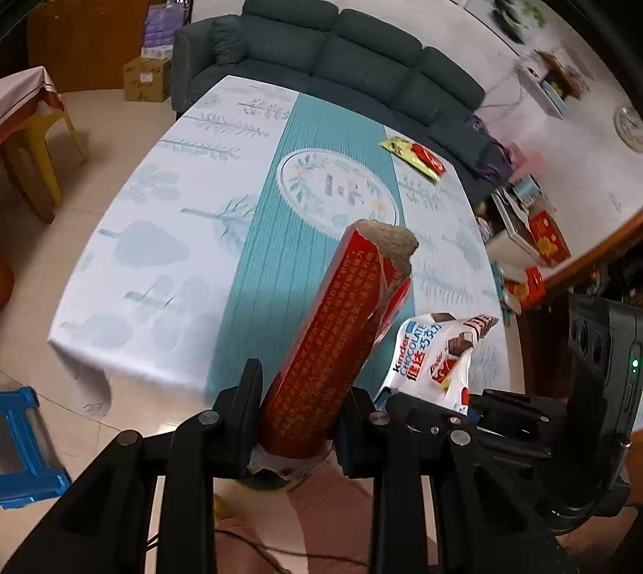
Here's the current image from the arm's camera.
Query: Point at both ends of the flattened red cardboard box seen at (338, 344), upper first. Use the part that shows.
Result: (390, 222) and (276, 460)
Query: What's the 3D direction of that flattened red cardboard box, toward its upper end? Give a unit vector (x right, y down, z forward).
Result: [0.40, -0.92, -0.06]
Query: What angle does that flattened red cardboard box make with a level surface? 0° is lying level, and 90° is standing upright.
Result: 37°
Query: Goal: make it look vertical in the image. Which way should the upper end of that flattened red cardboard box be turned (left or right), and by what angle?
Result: turn it left by 26°
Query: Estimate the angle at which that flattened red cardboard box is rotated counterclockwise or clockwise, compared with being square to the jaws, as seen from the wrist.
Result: clockwise by 22°
